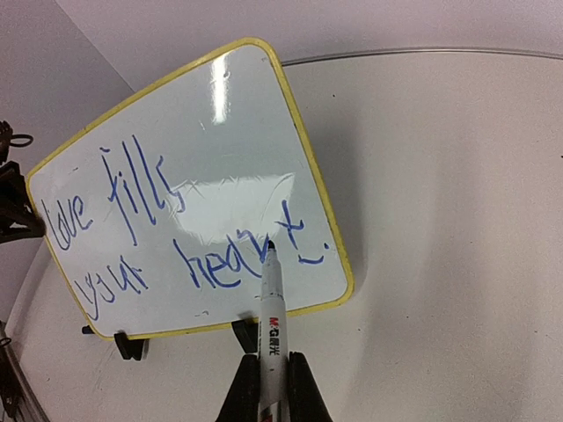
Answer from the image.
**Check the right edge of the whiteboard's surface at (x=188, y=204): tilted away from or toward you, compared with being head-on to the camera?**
toward me

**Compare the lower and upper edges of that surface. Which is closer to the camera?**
the upper edge

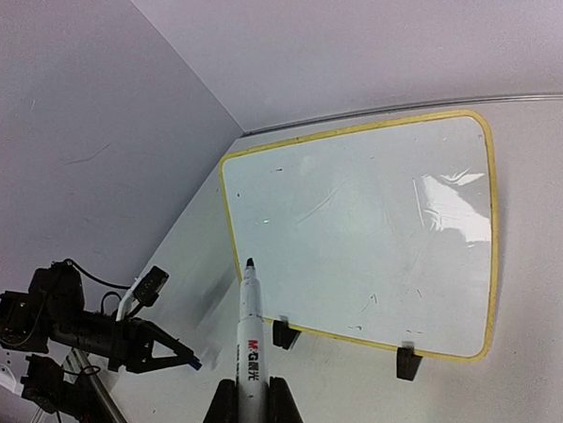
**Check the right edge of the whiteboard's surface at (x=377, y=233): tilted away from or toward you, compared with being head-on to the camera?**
toward me

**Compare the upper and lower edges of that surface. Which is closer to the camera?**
the upper edge

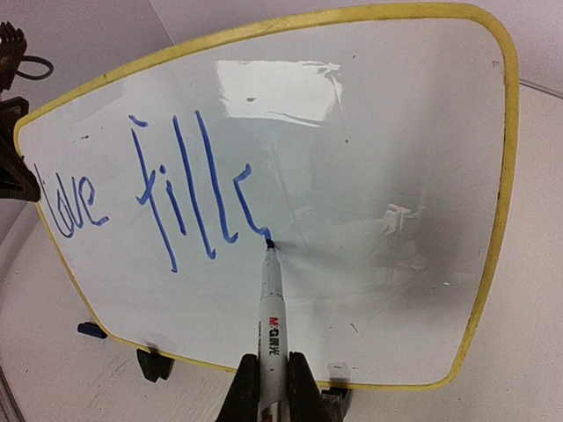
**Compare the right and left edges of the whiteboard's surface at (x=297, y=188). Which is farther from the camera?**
the left edge

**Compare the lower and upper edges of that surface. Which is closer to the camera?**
the upper edge

